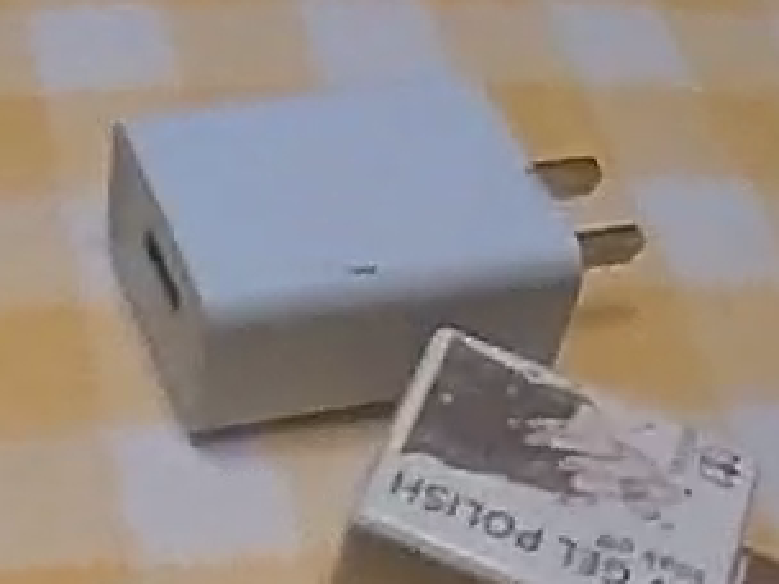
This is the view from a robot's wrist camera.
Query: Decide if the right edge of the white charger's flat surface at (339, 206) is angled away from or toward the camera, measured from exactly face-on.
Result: away from the camera
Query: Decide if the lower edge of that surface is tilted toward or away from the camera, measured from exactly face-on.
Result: toward the camera
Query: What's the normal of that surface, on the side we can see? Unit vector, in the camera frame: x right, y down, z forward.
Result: [0.15, -0.67, -0.73]
